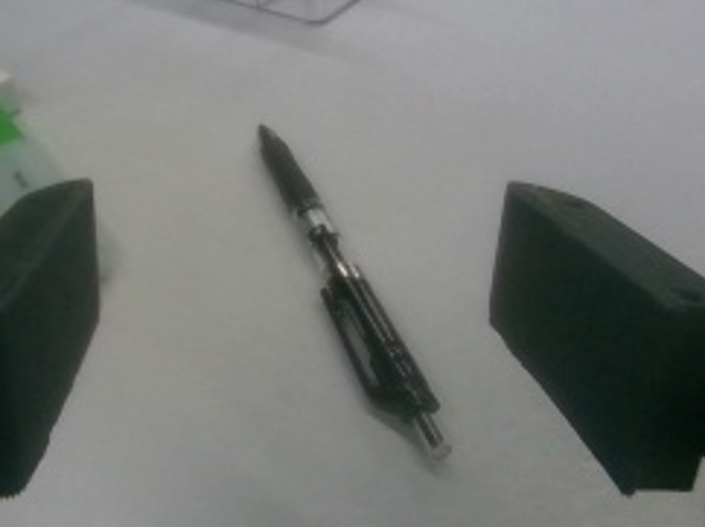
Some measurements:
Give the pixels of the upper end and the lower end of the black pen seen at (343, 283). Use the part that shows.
(263, 124) and (433, 460)
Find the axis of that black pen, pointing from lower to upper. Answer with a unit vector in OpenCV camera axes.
x=-0.37, y=-0.71, z=0.60
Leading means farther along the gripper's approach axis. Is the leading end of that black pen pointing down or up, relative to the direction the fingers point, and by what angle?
up by 22 deg
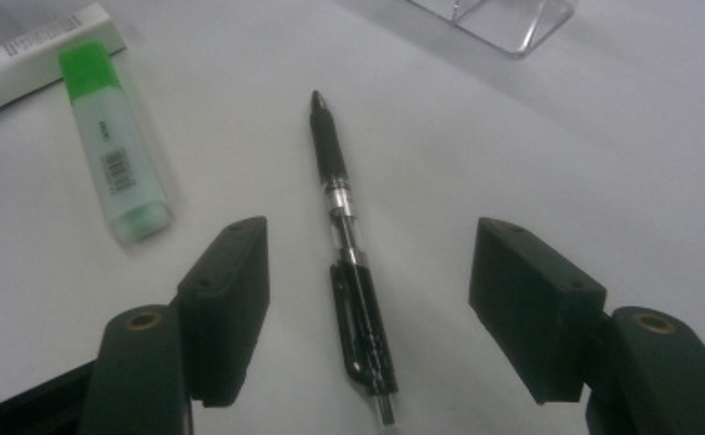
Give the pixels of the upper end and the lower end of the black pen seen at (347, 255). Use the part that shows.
(316, 90) and (380, 433)
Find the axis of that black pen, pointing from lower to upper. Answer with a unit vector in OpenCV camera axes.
x=-0.18, y=-0.87, z=0.45
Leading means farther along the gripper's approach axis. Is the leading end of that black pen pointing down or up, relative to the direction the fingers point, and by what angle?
up by 44 deg
